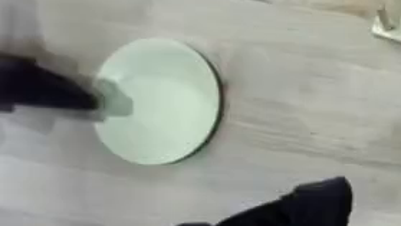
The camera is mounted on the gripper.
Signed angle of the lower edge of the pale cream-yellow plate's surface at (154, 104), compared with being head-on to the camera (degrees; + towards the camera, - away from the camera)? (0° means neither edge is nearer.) 9
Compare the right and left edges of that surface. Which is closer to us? right
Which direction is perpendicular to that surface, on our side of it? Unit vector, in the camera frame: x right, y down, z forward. (-0.44, -0.12, -0.89)
